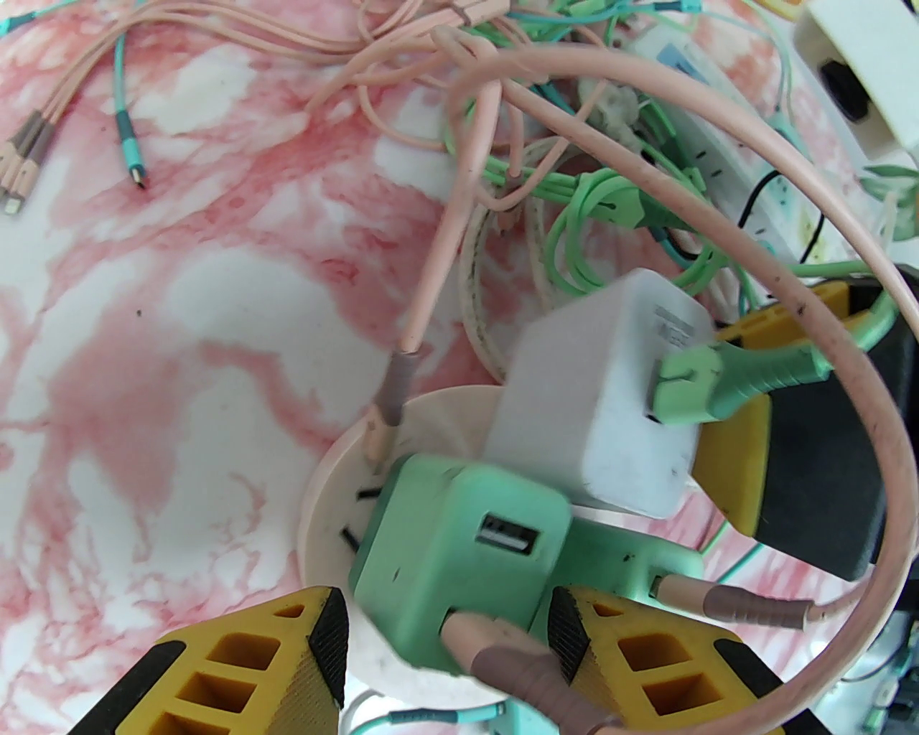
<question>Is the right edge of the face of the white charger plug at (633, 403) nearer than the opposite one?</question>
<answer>No</answer>
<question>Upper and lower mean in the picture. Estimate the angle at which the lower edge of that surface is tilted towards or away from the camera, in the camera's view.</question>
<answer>Towards by 3 degrees</answer>
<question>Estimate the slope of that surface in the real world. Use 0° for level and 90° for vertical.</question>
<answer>1 degree</answer>
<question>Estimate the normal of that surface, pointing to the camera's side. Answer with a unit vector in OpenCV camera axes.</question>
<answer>x=0.38, y=-0.11, z=-0.92</answer>
